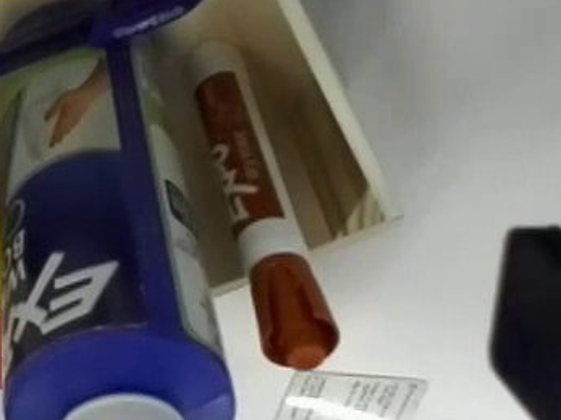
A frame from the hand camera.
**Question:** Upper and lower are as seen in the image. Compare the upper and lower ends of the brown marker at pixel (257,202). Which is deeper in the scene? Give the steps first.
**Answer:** Ends: lower (309,369); upper (206,42)
Axis, upper to lower (right, down, forward): x=0.22, y=0.70, z=-0.68
Result: Upper.

